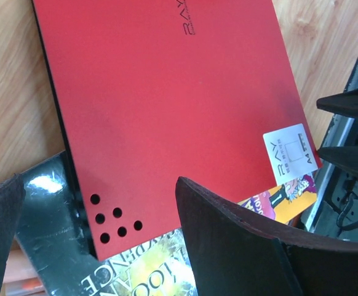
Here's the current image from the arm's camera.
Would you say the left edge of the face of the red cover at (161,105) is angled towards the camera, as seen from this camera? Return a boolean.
true
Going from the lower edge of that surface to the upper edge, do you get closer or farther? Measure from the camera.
farther
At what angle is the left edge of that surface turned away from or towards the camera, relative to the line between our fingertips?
towards by 20°
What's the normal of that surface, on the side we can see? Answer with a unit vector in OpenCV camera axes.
x=0.60, y=-0.17, z=-0.78
